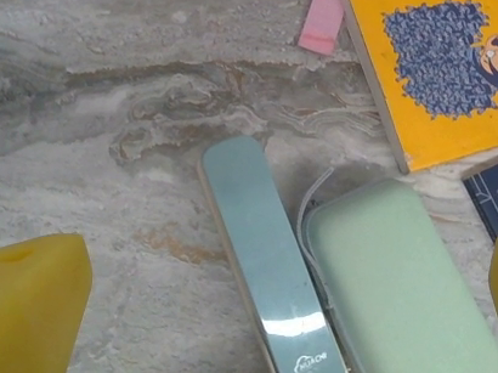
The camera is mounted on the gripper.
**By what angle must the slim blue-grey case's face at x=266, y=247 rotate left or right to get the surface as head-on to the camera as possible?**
Turn it left by 3 degrees

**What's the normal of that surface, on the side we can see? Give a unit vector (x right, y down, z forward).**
x=0.01, y=0.00, z=-1.00

